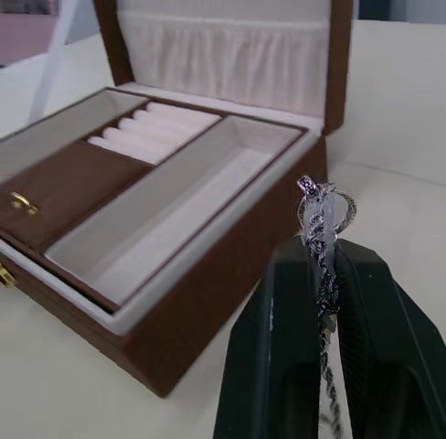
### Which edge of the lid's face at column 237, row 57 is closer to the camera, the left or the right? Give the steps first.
Normal (right, down, forward): x=-0.67, y=0.44, z=-0.60
Result: The right edge.

